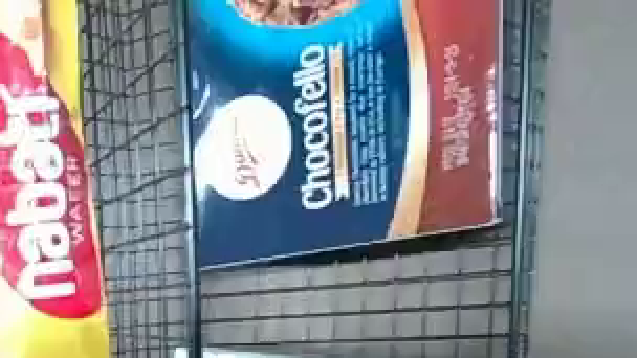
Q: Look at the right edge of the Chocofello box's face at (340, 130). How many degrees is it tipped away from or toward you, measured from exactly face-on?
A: Toward by 21 degrees
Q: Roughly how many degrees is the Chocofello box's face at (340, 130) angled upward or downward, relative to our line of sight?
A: Up by 3 degrees
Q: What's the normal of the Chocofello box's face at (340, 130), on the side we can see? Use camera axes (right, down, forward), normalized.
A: (-0.37, -0.01, -0.93)
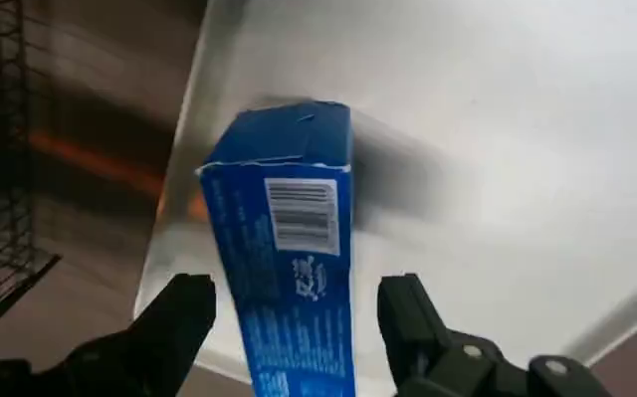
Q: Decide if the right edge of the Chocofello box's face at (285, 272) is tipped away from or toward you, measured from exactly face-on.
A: Toward
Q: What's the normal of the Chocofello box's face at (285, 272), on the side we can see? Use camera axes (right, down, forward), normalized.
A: (-0.11, 0.55, -0.82)
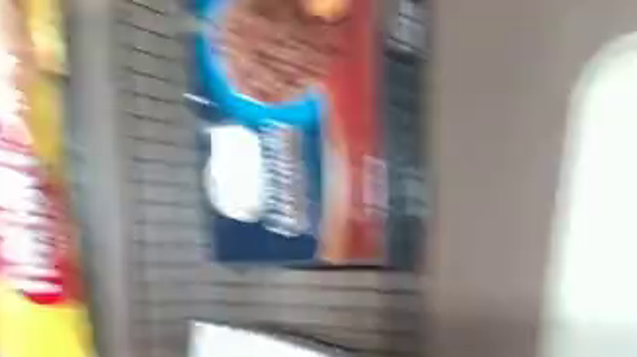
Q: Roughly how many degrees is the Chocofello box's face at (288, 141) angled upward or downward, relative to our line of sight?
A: Up by 4 degrees
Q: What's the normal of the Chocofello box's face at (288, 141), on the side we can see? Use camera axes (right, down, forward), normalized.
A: (-0.60, -0.02, -0.80)
